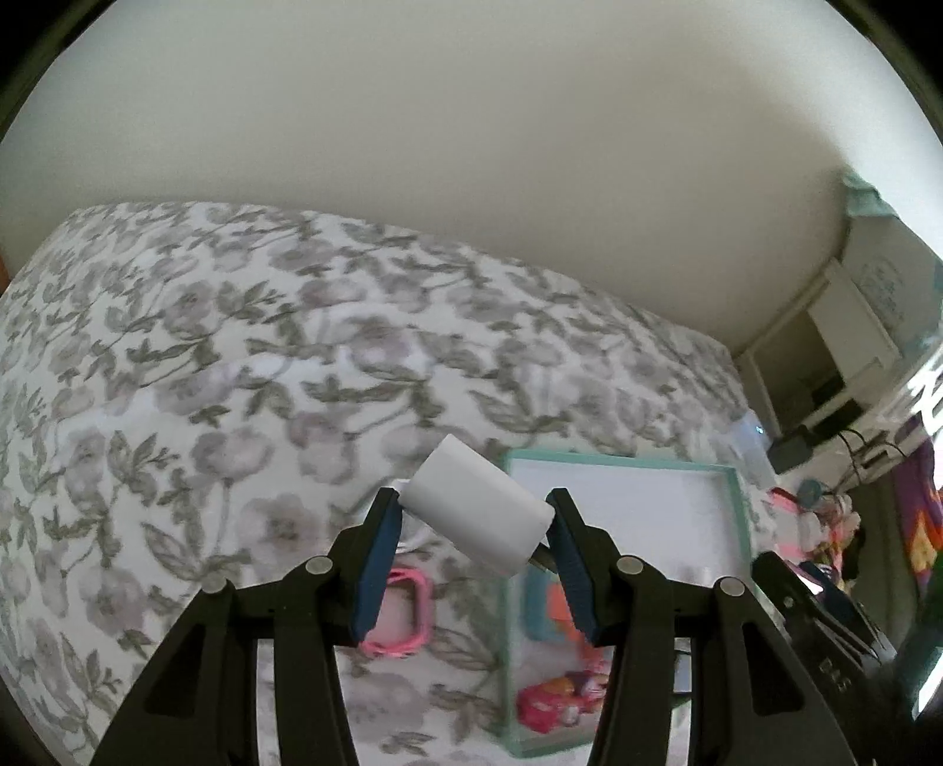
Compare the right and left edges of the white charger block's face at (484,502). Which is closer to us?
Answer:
The left edge.
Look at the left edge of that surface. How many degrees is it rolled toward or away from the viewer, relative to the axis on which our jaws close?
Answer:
Toward the viewer by 6 deg.
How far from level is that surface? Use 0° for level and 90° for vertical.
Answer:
13 deg.
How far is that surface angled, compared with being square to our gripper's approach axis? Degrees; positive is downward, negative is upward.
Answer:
-36
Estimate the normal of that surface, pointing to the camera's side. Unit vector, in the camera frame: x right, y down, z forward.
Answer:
[0.13, -0.41, -0.90]
